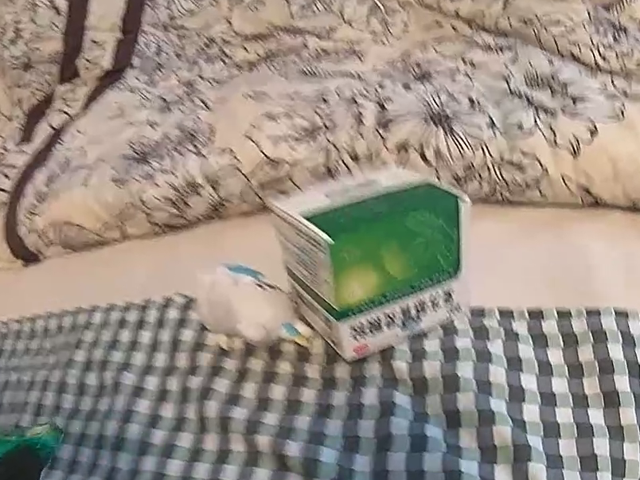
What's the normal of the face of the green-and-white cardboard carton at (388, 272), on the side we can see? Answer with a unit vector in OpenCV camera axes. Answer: [0.42, 0.29, -0.86]
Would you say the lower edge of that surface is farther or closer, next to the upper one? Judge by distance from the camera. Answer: farther
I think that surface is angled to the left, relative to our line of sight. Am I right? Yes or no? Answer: no
